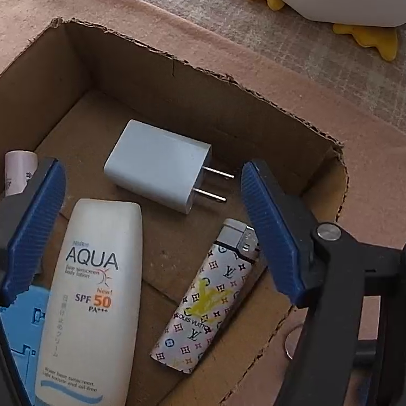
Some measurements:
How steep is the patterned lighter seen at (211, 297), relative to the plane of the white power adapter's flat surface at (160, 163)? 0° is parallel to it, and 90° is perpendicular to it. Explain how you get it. Ends: upper (247, 224); lower (169, 367)
Axis, lower to upper (right, down, forward): [0.42, -0.88, 0.20]
Other normal: [-0.06, -0.22, -0.97]
Result: 2 degrees
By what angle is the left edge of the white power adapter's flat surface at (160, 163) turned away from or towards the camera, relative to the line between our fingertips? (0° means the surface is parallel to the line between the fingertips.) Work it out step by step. Normal (right, down, forward): [-0.06, -0.22, -0.97]
Line between the fingertips: [0.99, -0.03, 0.15]
Result: 11 degrees away
